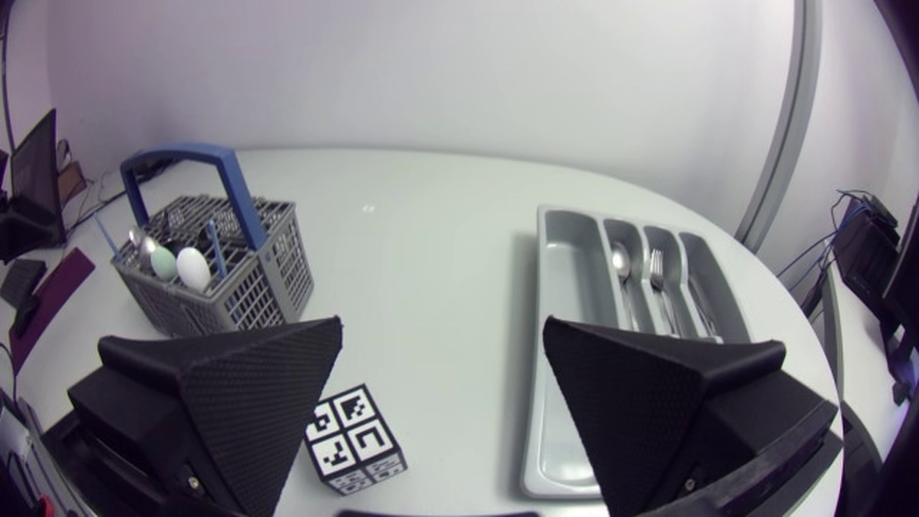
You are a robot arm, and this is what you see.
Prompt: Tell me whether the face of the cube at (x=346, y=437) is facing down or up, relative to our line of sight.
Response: Up

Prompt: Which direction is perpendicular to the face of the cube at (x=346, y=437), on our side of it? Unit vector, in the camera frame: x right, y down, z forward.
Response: [0.05, -0.77, -0.64]

